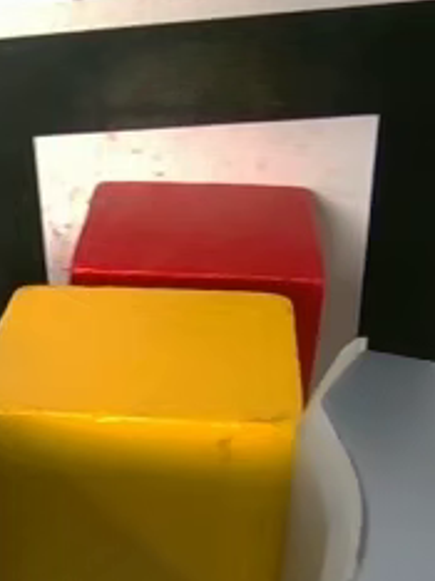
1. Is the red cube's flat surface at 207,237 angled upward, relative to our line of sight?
Yep
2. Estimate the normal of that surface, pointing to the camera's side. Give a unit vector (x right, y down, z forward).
(0.06, -0.90, -0.44)
